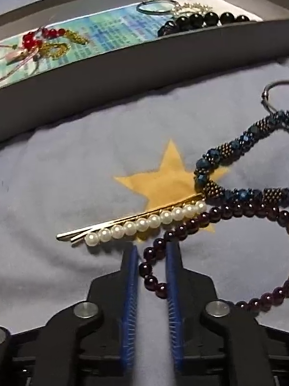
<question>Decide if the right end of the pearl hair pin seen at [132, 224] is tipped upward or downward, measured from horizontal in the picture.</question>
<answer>Up</answer>
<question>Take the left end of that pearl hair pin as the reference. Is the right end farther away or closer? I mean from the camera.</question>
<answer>Farther away</answer>
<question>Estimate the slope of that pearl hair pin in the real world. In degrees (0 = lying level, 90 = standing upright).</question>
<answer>7°</answer>
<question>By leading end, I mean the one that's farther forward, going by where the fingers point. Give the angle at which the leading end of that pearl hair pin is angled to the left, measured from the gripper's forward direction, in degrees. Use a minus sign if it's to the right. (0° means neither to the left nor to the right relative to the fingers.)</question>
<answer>-73</answer>
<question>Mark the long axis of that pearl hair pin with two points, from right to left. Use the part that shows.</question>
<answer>[205, 204] and [58, 243]</answer>
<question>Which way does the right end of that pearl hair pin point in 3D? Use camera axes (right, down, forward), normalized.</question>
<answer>[0.95, -0.23, 0.21]</answer>
